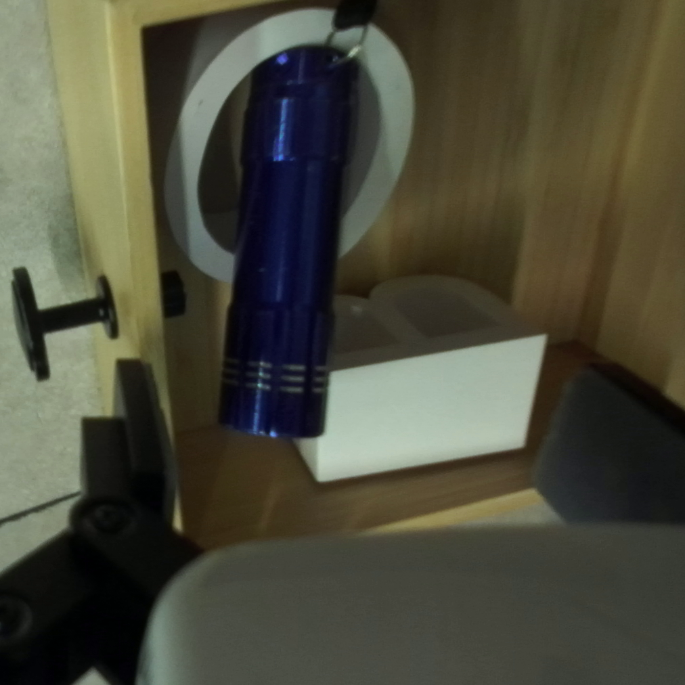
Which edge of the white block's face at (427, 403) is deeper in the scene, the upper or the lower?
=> the lower edge
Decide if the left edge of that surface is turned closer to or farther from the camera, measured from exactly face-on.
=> closer to the camera
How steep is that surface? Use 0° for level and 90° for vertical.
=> 9 deg
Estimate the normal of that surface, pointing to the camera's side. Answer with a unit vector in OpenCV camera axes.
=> [0.37, 0.45, -0.81]
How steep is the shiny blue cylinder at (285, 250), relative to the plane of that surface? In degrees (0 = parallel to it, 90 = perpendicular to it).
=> 21 deg
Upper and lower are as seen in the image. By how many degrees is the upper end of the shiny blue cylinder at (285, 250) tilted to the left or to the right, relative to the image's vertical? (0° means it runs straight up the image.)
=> to the right by 6 deg
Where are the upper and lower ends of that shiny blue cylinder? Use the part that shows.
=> (304, 46) and (267, 435)
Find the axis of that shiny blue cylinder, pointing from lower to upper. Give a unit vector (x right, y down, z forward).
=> [0.09, -0.99, -0.06]
